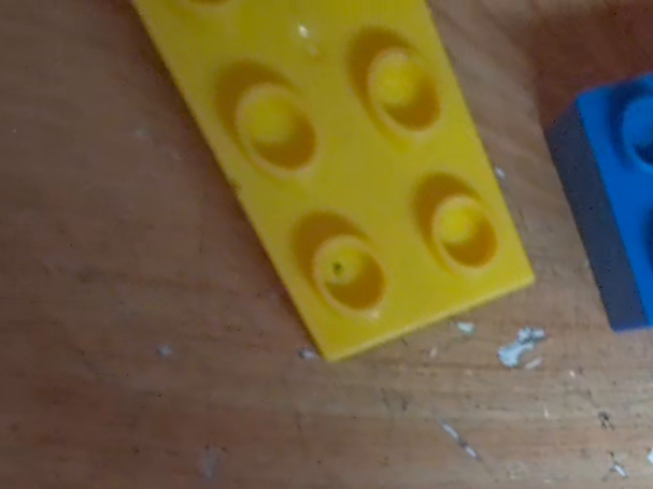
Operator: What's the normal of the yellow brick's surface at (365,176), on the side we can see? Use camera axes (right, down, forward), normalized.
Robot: (0.01, -0.14, -0.99)
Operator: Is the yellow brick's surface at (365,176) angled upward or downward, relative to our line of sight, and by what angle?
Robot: up by 12°
